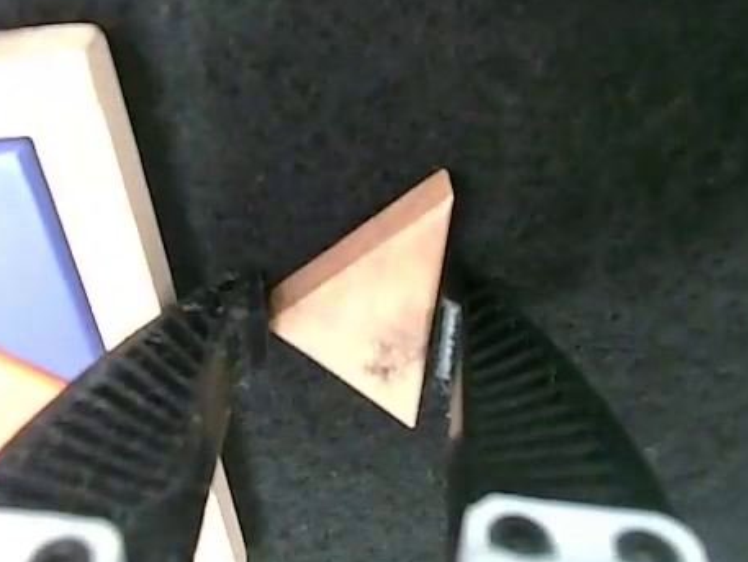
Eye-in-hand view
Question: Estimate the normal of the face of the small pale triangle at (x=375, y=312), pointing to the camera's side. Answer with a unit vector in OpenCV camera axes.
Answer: x=0.05, y=0.67, z=-0.74

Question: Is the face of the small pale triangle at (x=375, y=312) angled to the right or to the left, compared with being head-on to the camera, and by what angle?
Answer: To the right by 4 degrees

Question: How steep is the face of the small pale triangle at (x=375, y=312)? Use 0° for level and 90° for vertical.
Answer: 3 degrees

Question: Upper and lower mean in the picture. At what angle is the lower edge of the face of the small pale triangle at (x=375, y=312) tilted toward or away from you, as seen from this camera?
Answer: Away from me by 44 degrees

